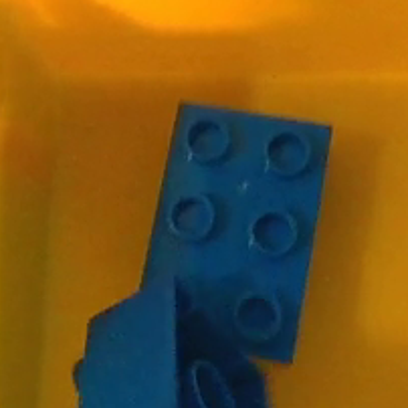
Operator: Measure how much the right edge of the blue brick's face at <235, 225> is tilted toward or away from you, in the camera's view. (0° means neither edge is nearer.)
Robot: Toward by 1°.
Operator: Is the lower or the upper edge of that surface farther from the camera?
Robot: Upper.
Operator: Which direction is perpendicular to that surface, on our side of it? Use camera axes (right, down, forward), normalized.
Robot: [-0.06, -0.17, -0.98]
